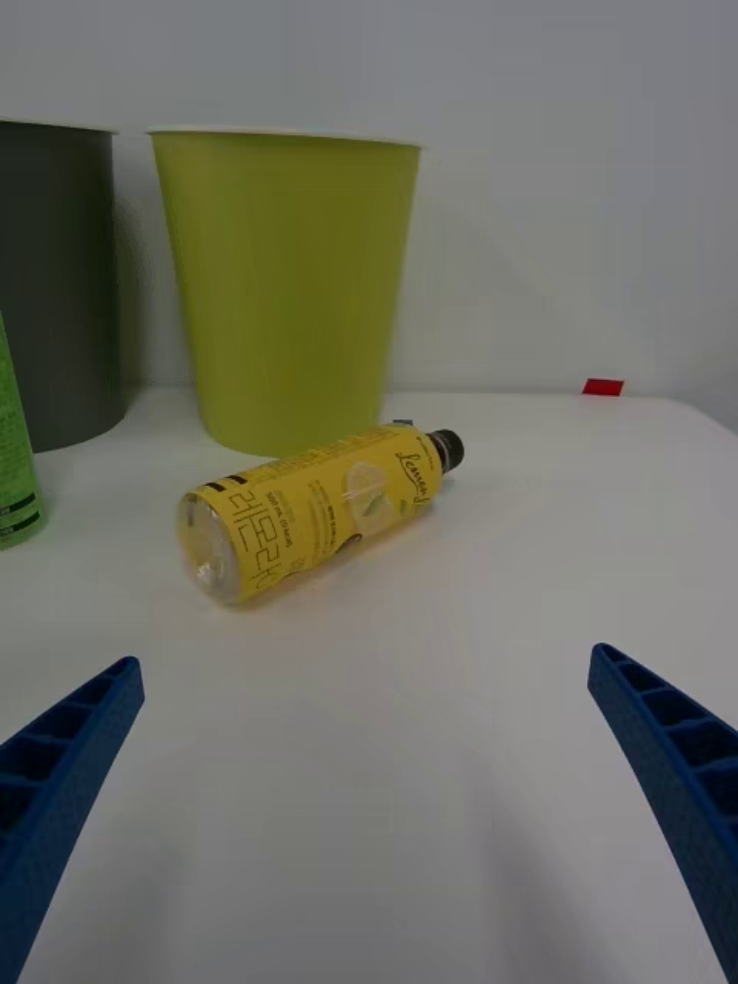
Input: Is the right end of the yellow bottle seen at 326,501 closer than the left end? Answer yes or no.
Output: no
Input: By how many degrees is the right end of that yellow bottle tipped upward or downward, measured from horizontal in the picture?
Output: up by 24 degrees
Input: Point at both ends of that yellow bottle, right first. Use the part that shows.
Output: 461,441 and 188,561
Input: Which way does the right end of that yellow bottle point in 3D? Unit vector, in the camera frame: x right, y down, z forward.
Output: (0.70, -0.32, 0.64)
